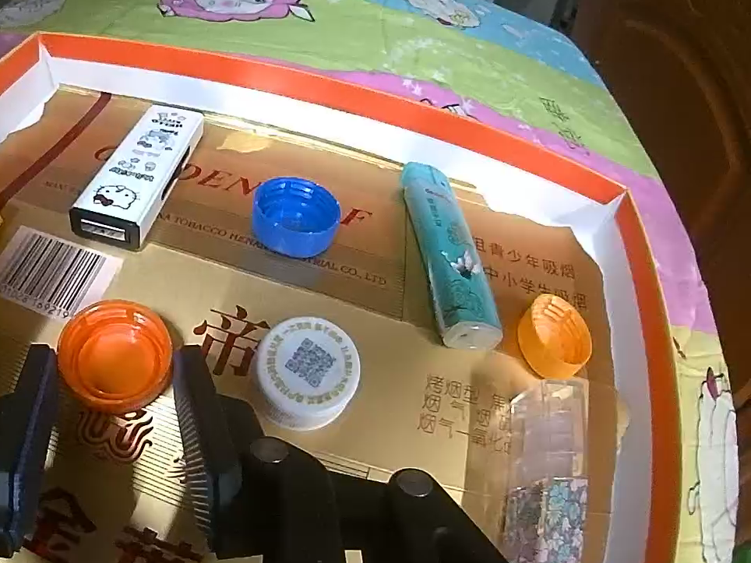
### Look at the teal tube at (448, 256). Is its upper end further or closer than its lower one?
further

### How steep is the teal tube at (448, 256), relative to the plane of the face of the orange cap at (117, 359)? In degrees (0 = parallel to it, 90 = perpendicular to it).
21°

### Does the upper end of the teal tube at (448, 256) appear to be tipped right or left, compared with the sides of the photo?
left

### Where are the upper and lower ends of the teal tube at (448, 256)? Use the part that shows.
(413, 160) and (474, 356)

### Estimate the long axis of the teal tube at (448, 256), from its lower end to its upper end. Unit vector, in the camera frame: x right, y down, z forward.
x=-0.14, y=-0.76, z=0.64

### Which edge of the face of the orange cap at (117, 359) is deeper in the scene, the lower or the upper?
the upper edge

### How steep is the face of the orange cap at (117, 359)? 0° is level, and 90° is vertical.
18°

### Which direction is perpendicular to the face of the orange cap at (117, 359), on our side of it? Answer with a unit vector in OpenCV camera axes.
x=0.41, y=-0.32, z=-0.85

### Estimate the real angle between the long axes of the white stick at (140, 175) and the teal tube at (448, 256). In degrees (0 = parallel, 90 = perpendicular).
11°

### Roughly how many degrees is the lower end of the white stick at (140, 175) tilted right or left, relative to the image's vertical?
left by 33°

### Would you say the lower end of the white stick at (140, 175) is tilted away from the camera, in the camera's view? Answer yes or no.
no

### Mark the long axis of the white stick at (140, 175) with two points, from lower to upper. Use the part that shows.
(93, 246) and (187, 103)

